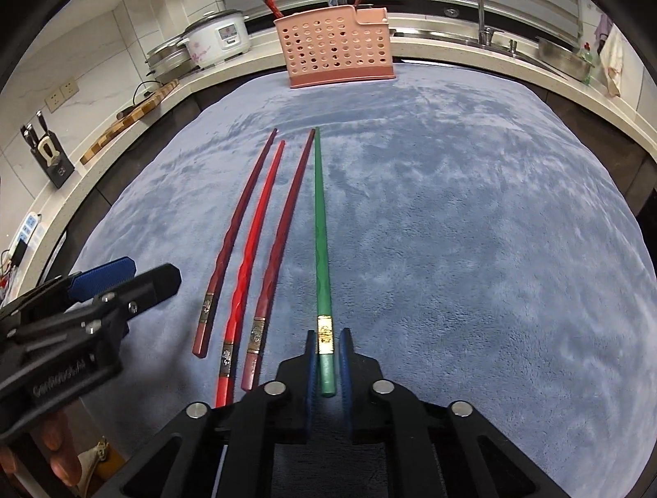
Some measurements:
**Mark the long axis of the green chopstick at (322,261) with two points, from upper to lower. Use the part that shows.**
(316,127) and (329,396)

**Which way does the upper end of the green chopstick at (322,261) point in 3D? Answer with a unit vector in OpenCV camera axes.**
x=-0.05, y=-0.79, z=0.61

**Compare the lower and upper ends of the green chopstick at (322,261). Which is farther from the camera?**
the upper end

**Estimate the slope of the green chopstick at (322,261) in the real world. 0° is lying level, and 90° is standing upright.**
1°

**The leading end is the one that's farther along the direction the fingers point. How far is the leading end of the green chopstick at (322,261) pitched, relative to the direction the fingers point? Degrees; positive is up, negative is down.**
43

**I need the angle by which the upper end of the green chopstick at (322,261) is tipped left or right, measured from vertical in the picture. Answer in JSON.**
{"direction": "left", "degrees": 3}

